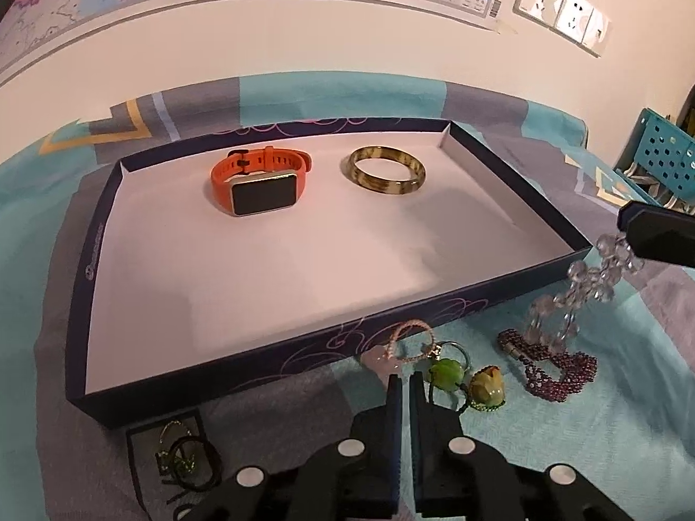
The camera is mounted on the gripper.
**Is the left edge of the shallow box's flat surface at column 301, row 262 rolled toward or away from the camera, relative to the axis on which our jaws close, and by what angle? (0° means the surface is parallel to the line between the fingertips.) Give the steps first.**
Normal (right, down, forward): [0.11, -0.68, -0.72]
Line between the fingertips: [0.99, 0.00, -0.16]
Result: toward by 13 degrees

